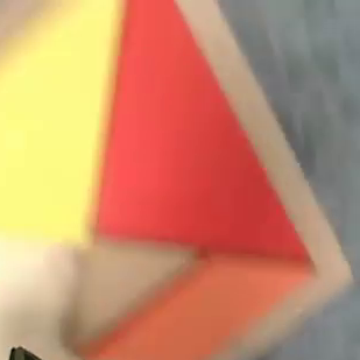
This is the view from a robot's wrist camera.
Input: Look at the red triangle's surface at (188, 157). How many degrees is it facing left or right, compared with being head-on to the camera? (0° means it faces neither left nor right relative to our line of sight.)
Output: 29° right.
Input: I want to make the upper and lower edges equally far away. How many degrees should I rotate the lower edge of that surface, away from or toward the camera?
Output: Turn it 5° toward the camera.
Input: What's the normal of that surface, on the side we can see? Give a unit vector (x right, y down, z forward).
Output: [0.47, 0.11, -0.88]
